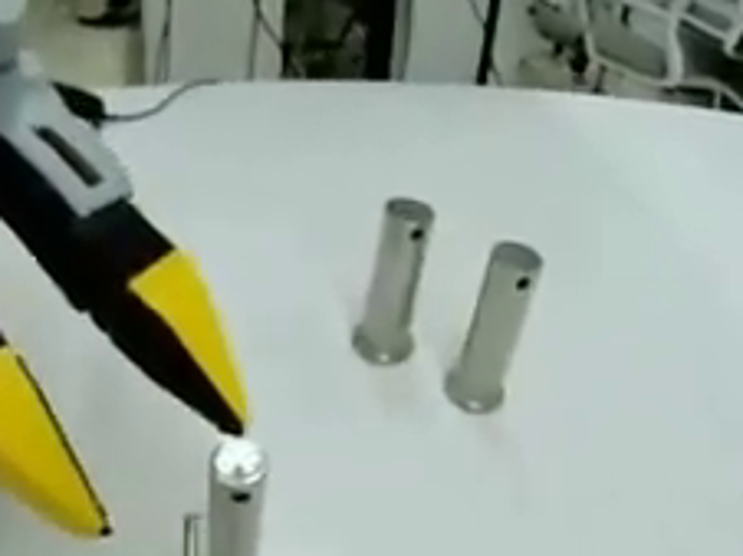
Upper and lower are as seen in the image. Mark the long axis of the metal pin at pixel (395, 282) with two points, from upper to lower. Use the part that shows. (411, 200) and (377, 363)
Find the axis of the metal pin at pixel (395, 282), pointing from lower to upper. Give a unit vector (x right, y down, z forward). x=0.16, y=-0.84, z=-0.52
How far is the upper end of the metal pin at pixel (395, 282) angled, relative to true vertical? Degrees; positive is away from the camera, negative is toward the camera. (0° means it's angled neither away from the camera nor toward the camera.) 3
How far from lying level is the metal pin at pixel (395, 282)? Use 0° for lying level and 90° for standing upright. 87 degrees
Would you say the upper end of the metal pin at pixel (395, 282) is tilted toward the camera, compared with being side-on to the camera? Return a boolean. true
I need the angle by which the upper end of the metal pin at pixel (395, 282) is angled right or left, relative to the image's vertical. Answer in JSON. {"direction": "right", "degrees": 12}
